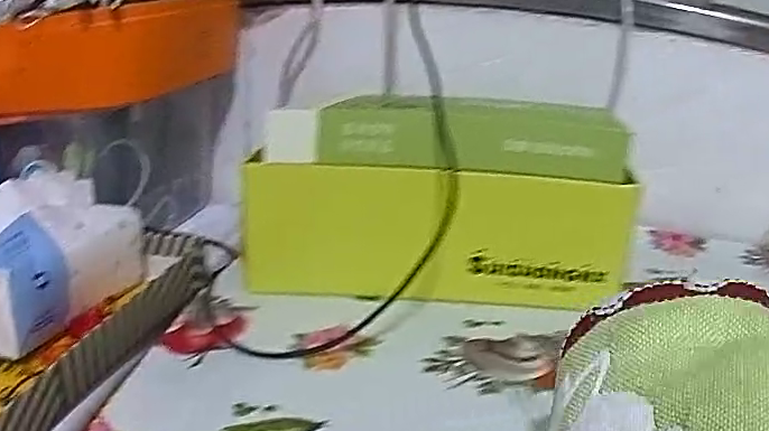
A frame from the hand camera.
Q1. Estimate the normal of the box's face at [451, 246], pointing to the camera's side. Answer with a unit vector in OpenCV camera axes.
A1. x=-0.16, y=0.34, z=-0.93

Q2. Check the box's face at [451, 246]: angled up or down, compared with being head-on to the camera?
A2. down

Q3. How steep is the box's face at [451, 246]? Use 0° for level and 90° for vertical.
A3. 89°

